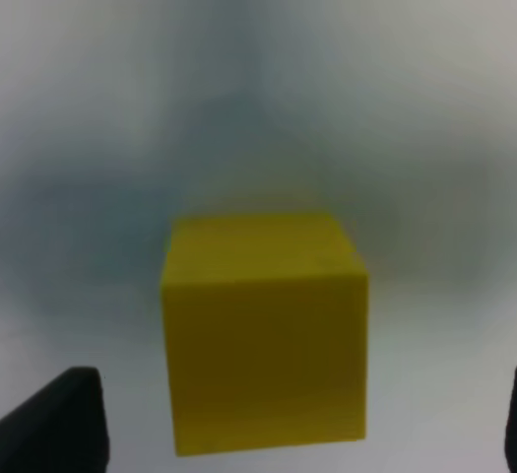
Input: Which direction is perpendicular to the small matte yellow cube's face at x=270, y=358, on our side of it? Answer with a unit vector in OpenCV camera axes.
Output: x=0.05, y=0.33, z=-0.94
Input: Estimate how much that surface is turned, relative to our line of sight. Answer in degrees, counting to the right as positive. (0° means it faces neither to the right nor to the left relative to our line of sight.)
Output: 5
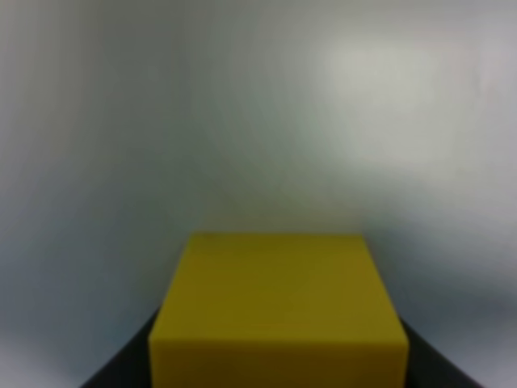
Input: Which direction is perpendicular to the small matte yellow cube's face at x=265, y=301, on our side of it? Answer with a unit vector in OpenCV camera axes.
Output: x=0.01, y=-0.91, z=-0.42
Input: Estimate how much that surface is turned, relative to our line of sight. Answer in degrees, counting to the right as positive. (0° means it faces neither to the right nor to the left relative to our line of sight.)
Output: 2
